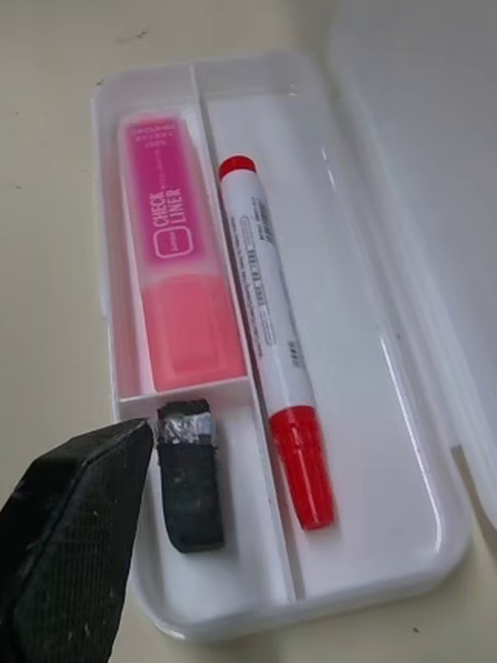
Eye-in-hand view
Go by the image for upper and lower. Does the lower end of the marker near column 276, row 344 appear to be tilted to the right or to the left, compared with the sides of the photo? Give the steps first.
Ends: lower column 319, row 528; upper column 233, row 156
Result: Right.
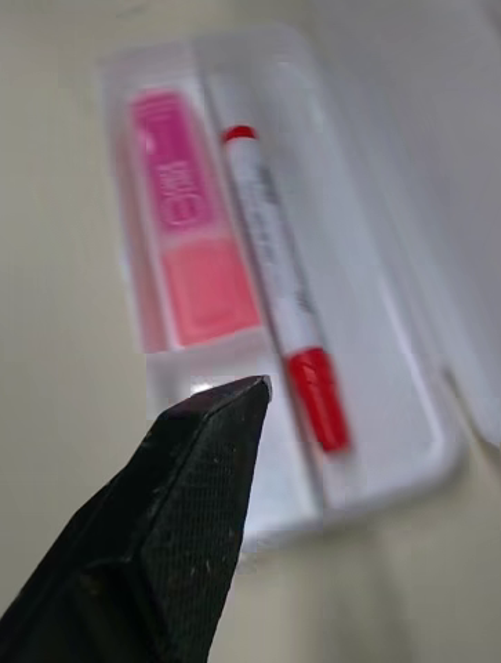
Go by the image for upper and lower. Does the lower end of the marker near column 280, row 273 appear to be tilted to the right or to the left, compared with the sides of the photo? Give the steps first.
Ends: lower column 335, row 452; upper column 220, row 75
Result: Right.
